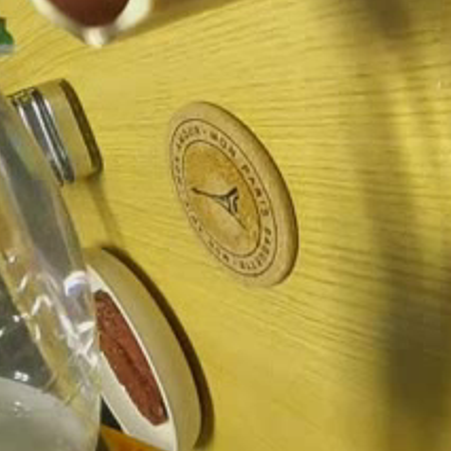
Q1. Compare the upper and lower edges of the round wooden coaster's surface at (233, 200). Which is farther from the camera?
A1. lower

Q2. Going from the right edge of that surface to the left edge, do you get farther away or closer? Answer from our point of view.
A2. farther away

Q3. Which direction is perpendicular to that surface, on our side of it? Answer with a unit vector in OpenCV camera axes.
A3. (-0.83, 0.36, -0.43)

